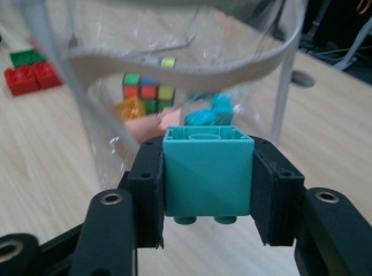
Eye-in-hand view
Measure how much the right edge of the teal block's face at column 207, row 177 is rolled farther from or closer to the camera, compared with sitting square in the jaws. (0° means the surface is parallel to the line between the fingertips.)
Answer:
0 deg
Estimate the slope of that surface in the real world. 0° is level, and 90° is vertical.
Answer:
51 deg
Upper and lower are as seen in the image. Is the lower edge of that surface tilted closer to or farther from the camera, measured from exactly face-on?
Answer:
farther from the camera
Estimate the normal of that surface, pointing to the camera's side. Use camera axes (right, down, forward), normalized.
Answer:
[0.01, 0.16, -0.99]
